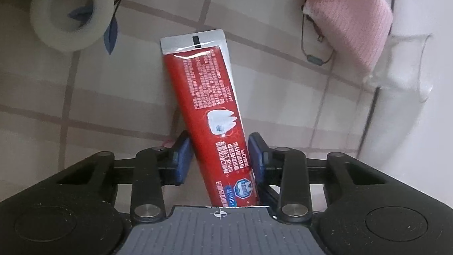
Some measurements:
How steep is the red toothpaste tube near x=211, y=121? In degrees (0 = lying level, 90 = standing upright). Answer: 20 degrees
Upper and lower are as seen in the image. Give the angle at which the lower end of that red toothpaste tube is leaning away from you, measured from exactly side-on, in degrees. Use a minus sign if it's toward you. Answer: 6
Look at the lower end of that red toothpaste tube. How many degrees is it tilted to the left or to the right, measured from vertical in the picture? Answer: 15 degrees right
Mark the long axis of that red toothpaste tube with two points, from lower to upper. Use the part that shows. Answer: x=236, y=210 and x=188, y=31
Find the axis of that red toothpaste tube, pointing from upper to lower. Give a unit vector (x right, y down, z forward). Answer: (0.25, 0.96, 0.13)
